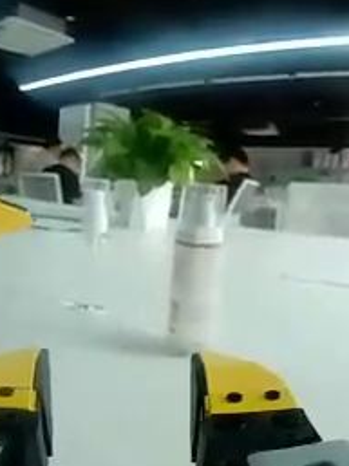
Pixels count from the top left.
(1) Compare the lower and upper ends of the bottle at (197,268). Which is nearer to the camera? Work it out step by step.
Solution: Ends: upper (206,184); lower (186,352)
Axis, lower to upper (right, down, forward): x=0.10, y=-0.99, z=-0.08
Result: Upper
